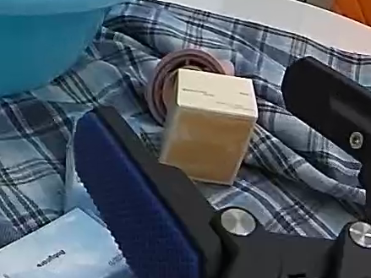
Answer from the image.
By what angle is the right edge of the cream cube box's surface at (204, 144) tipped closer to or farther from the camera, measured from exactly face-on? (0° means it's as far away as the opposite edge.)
4 degrees farther

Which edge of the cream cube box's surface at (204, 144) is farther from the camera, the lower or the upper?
lower

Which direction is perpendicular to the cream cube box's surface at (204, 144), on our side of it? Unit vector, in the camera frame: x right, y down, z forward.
(0.02, 0.56, -0.83)

